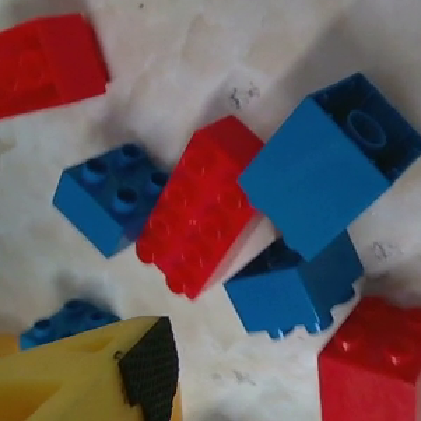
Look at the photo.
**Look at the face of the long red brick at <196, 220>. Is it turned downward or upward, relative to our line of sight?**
Downward

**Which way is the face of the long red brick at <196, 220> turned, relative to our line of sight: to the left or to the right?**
To the left

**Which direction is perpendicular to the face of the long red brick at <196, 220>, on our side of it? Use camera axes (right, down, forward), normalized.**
[-0.57, 0.43, -0.70]

